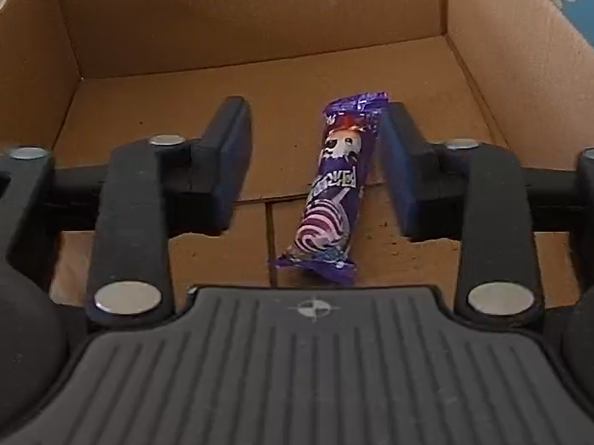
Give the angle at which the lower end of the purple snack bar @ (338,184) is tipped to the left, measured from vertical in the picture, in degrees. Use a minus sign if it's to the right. 14
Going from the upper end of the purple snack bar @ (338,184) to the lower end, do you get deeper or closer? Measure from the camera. closer
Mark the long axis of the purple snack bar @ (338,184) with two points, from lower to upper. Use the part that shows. (313,279) and (361,88)
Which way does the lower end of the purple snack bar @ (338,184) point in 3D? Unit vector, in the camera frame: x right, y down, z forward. x=-0.24, y=0.84, z=-0.49
